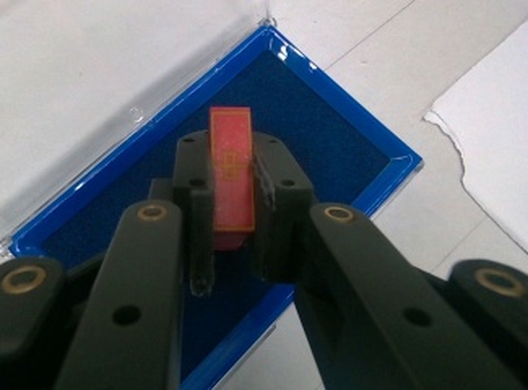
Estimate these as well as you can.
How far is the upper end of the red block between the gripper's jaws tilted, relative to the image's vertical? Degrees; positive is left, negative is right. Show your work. Ends: upper (x=229, y=107); lower (x=235, y=249)
Result: 2
